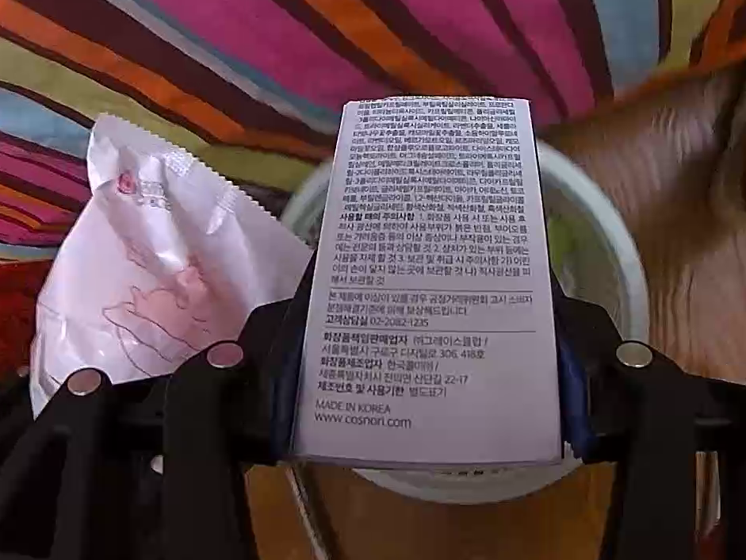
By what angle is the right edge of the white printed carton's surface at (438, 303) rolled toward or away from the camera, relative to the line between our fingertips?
toward by 2 deg
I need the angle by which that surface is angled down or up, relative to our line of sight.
up by 18 deg
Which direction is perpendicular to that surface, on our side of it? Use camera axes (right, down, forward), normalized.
(-0.14, -0.35, -0.93)
